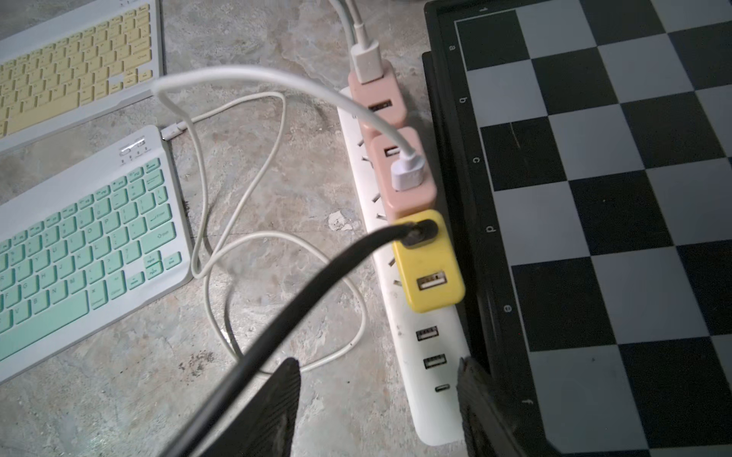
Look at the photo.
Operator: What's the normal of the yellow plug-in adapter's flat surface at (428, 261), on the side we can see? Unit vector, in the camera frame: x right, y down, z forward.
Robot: (-0.12, -0.16, -0.98)
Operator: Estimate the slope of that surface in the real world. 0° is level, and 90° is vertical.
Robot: 4°
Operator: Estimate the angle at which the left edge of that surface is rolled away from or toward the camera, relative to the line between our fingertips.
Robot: 5° away from the camera
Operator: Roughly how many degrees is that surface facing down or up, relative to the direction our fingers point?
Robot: 36° up
